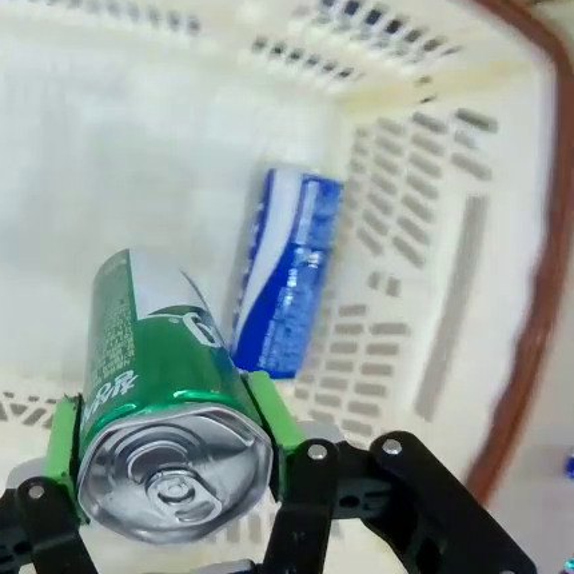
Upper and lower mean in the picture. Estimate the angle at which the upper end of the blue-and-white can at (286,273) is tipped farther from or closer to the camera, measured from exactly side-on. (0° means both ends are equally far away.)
closer to the camera by 3 deg
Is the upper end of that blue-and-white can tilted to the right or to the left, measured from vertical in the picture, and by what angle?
to the right by 13 deg
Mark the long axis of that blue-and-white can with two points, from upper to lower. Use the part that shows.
(307,169) and (261,376)
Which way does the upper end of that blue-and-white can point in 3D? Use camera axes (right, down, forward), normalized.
(0.23, -0.97, -0.07)
